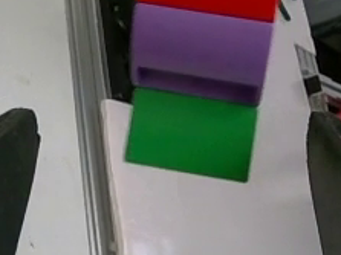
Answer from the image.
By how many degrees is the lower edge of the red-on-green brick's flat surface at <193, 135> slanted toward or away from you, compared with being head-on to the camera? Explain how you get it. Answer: Normal (right, down, forward): (-0.10, 0.13, -0.99)
Result: 8 degrees away from me
